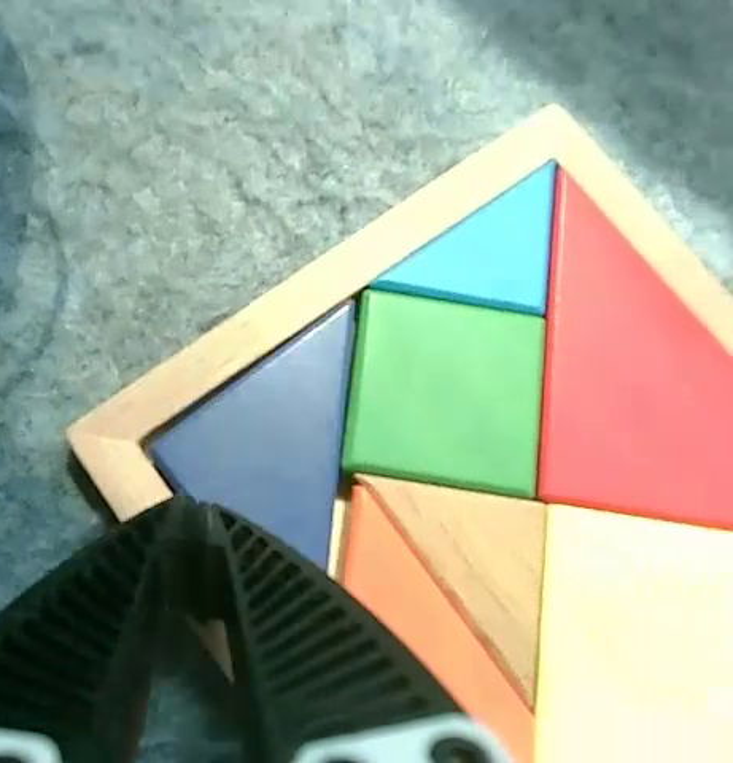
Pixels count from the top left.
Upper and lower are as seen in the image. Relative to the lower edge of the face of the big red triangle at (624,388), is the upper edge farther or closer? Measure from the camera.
farther
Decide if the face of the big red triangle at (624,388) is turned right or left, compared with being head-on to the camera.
right
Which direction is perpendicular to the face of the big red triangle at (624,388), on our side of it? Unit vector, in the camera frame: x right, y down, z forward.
[0.22, -0.25, -0.94]
